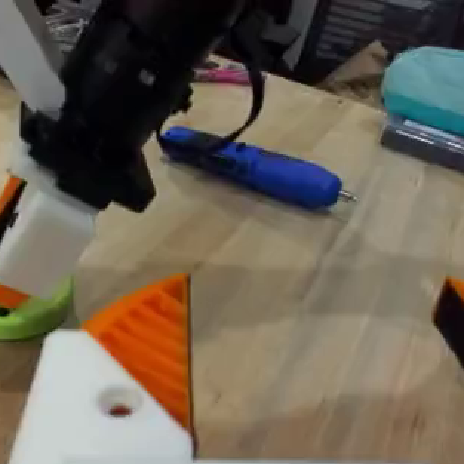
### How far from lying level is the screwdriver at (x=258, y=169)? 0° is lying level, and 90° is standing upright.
1°

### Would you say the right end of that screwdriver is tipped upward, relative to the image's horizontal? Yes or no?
No

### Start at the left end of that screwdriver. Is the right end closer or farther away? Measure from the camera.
Closer

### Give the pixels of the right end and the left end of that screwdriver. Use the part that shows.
(x=357, y=201) and (x=161, y=138)

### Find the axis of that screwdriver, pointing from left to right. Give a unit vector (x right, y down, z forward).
[0.93, 0.33, -0.19]

